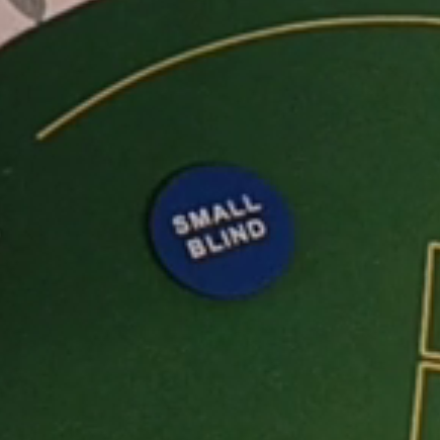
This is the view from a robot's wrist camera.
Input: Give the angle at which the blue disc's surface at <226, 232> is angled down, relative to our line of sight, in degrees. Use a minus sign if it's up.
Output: -22
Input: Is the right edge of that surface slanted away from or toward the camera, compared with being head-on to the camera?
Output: away
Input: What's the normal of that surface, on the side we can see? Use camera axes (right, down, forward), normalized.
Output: [0.16, -0.38, -0.91]
